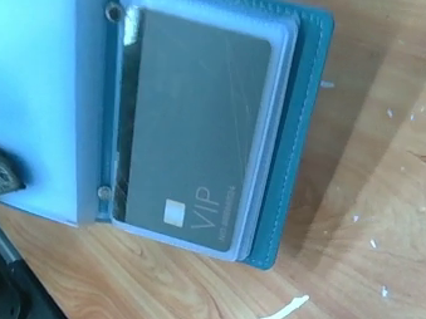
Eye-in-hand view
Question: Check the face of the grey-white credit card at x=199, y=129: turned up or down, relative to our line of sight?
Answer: down

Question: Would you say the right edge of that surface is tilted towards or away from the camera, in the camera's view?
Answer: towards the camera

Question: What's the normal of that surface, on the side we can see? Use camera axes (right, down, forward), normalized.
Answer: [-0.28, 0.27, -0.92]

